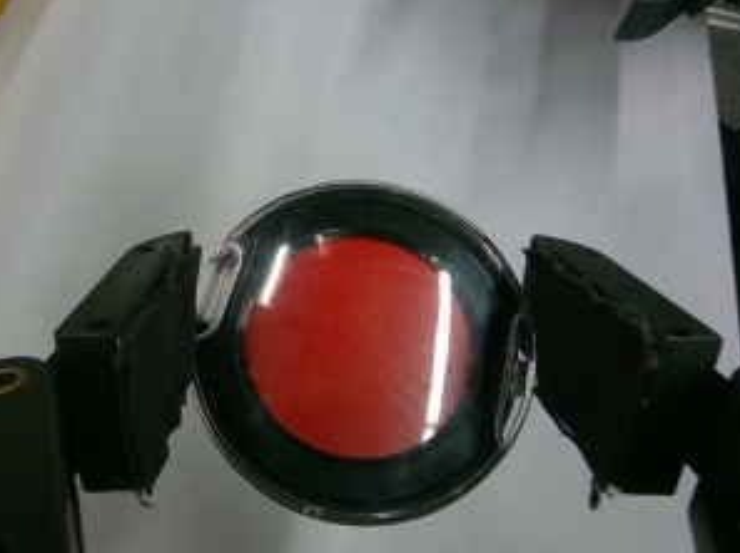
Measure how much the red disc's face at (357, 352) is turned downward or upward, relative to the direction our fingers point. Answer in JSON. {"direction": "up", "degrees": 38}
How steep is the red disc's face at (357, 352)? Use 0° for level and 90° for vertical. 1°
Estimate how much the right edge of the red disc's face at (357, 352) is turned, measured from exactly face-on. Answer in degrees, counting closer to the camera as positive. -7
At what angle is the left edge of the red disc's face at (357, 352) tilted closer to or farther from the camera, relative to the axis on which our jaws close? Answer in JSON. {"direction": "closer", "degrees": 2}
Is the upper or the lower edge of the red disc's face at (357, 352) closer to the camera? Lower
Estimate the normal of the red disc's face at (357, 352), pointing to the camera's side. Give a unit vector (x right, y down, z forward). x=0.13, y=-0.31, z=-0.94
